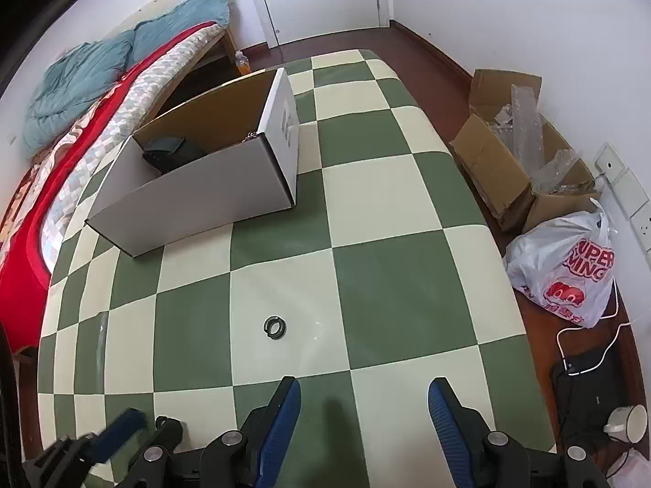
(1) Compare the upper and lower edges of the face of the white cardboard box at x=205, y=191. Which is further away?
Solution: The lower edge
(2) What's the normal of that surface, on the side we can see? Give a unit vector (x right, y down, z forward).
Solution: (0.06, 0.83, -0.55)
